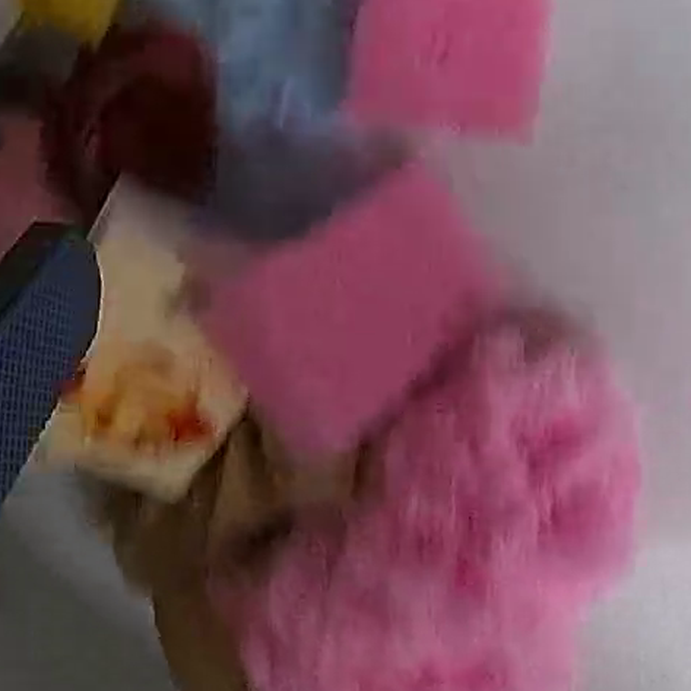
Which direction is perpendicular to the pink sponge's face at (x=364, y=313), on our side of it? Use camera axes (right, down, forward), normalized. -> (0.54, -0.11, -0.83)
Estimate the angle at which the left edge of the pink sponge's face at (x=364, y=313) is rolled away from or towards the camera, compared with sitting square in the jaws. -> 40 degrees towards the camera
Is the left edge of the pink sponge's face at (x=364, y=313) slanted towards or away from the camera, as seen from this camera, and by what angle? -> 34 degrees towards the camera
